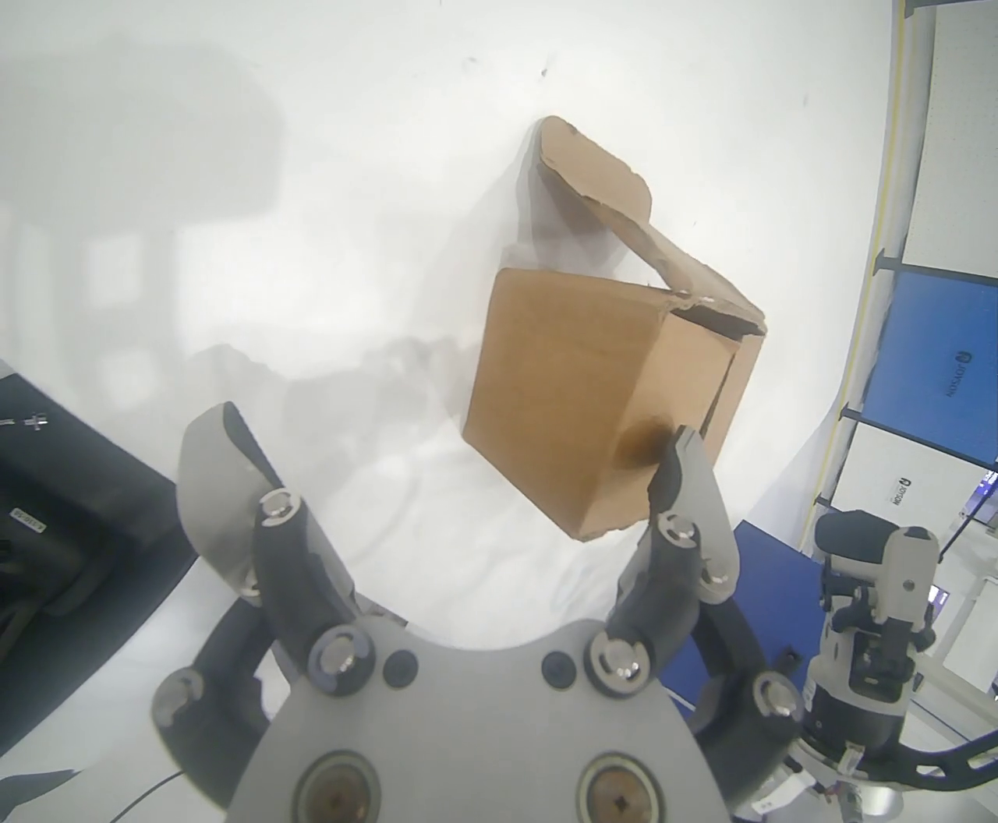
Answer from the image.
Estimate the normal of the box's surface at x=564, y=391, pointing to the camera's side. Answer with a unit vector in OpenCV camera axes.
x=-0.74, y=0.06, z=-0.67

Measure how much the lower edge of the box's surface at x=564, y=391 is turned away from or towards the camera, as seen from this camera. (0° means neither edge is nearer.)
1° away.

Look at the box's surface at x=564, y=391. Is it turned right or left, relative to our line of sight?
Left.

